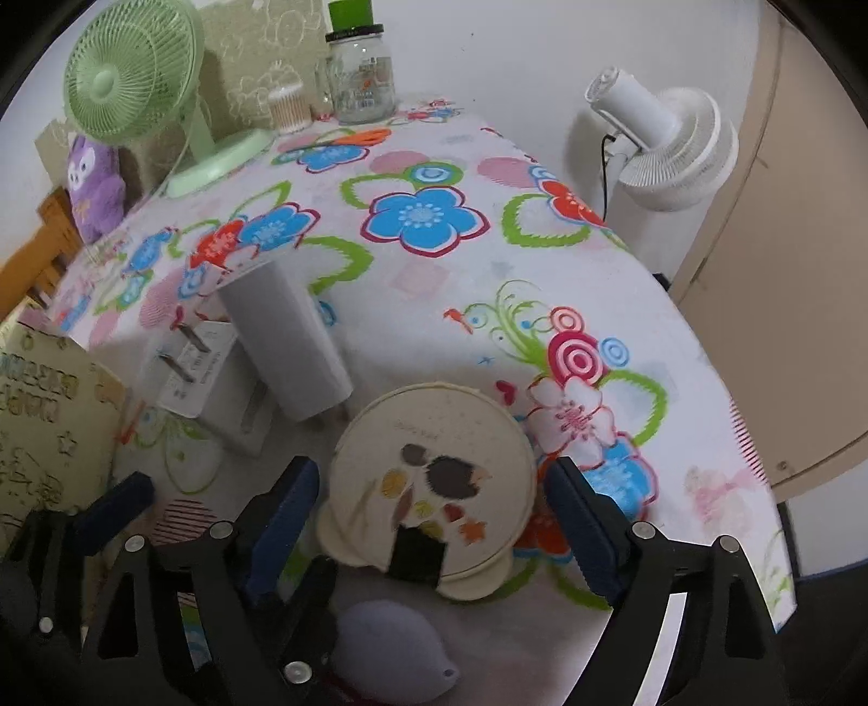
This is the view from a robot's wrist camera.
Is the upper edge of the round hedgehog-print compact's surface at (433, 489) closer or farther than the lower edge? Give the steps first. Normal (right, down, forward): (-0.03, -0.58, -0.82)
Result: farther
